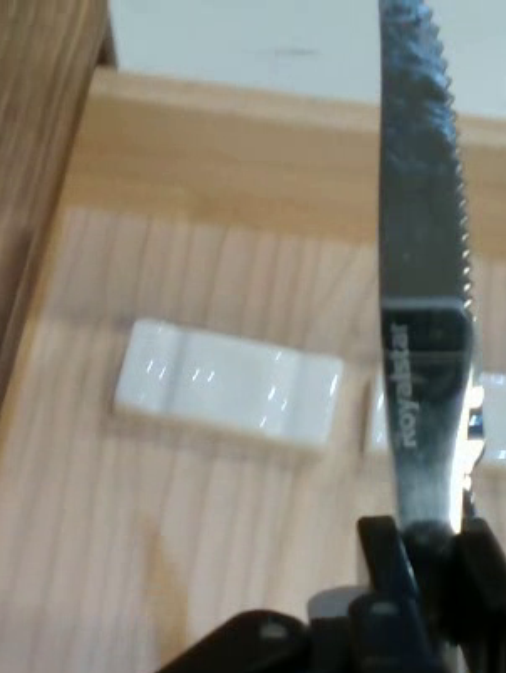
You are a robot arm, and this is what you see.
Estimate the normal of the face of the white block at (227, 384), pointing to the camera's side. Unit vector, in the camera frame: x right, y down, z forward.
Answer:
[-0.02, -0.37, -0.93]
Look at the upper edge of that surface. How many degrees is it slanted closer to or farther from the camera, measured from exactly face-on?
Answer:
farther by 19 degrees
